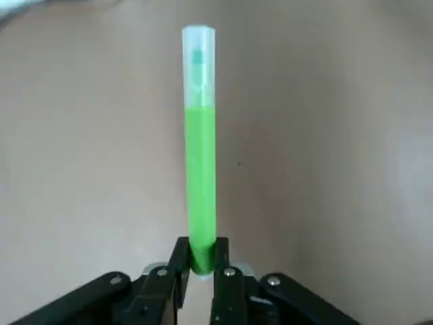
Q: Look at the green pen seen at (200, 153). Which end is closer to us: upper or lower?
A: upper
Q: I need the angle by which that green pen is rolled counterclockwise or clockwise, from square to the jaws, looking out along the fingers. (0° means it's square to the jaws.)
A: CCW by 1°
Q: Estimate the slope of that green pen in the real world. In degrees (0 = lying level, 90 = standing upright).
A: 12°
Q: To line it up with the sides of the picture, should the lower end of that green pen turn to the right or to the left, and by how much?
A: turn it left by 2°
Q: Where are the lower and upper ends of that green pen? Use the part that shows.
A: (205, 274) and (196, 26)
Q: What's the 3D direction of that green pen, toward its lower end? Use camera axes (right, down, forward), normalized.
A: [0.02, 0.98, 0.20]
